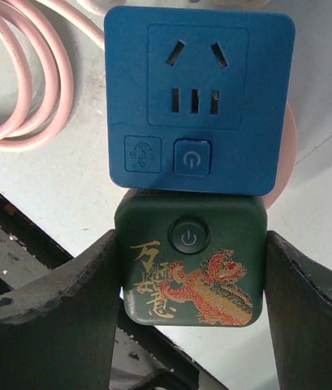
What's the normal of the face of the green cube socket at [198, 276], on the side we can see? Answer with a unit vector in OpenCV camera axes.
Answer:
(-0.12, 0.30, -0.95)
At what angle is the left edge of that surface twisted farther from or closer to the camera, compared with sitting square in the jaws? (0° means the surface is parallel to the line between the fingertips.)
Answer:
2 degrees farther
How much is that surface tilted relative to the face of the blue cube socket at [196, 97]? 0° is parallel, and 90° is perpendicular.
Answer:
5 degrees
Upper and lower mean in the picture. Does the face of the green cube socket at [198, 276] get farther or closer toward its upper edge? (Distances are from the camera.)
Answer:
Closer
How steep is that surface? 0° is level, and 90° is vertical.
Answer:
7 degrees
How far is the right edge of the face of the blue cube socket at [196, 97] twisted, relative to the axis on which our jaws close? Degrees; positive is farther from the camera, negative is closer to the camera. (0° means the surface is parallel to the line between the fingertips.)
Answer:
-2
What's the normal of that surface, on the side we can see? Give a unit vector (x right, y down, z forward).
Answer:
(-0.12, 0.39, -0.91)
